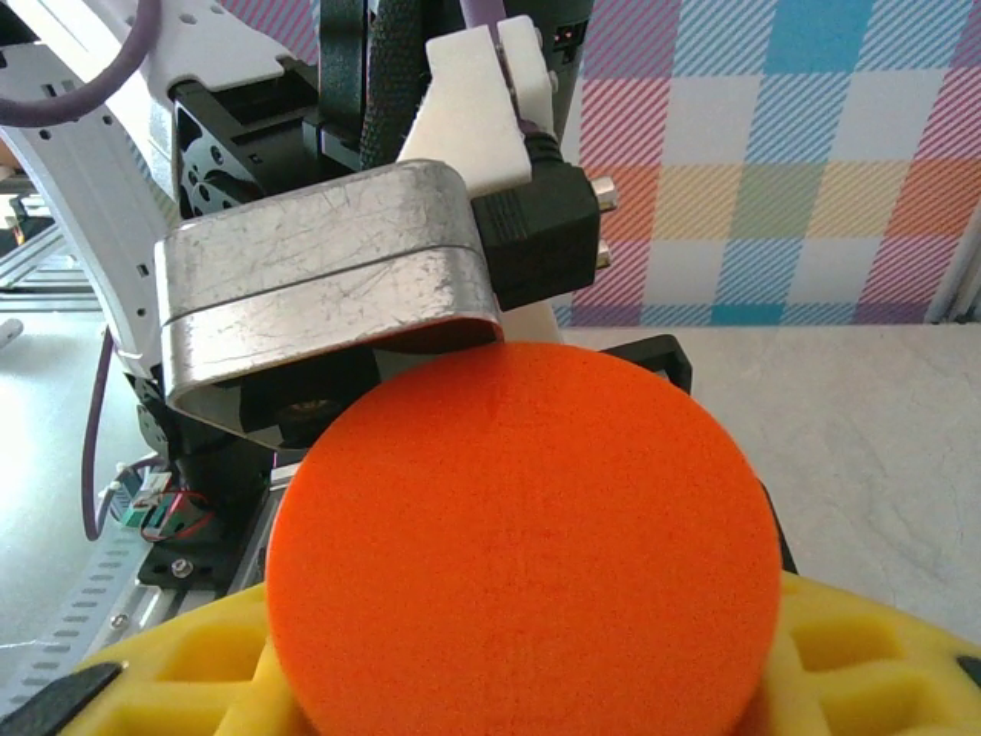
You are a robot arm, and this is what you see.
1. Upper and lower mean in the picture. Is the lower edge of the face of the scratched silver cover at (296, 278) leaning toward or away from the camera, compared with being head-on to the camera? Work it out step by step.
Normal (right, down, forward): [-0.13, -0.30, -0.95]
Result: toward the camera
